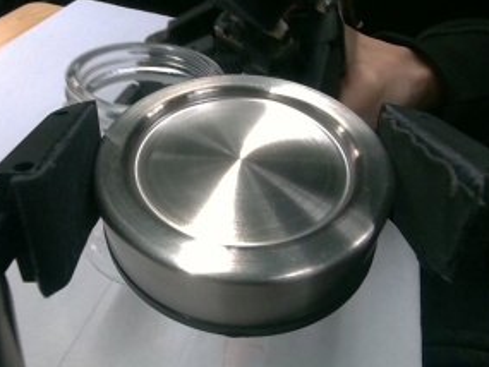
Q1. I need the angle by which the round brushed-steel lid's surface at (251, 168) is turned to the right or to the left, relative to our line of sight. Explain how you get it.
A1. Normal (right, down, forward): [0.02, -0.63, -0.78]
Result: Right by 3°

